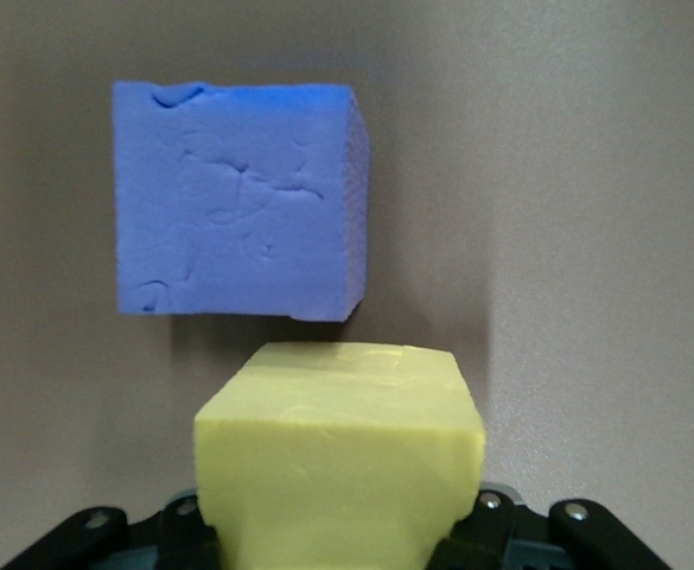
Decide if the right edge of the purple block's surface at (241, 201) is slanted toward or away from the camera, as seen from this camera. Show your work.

Normal (right, down, forward): [-0.15, 0.10, -0.98]
Result: Toward.

